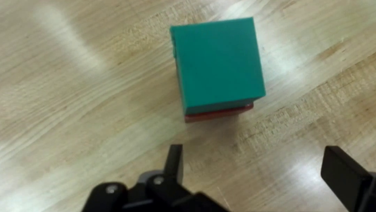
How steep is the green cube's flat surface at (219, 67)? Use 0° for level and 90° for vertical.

5 degrees

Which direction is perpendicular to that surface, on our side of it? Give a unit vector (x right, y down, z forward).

x=-0.03, y=-0.03, z=-1.00

